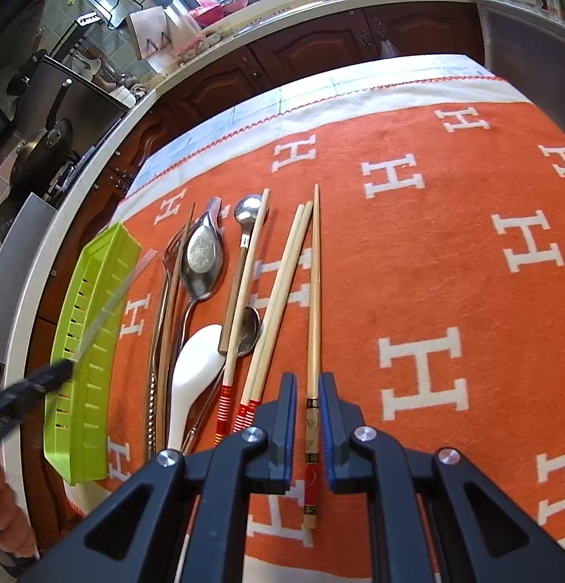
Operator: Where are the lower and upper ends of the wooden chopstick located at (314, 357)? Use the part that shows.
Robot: (309, 528) and (316, 184)
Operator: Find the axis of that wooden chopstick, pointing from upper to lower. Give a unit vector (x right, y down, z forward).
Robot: [-0.07, 0.89, -0.45]
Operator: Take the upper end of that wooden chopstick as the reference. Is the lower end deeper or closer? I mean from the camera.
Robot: Closer.
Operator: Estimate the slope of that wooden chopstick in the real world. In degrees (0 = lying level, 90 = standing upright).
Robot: 1 degree.
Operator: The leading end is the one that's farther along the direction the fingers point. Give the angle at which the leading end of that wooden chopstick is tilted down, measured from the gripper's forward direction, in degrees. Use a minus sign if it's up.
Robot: -52
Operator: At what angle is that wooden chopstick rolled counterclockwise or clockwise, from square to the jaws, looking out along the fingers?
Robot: Clockwise by 2 degrees.
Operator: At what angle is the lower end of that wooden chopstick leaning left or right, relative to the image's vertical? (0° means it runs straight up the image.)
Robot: Left by 1 degree.
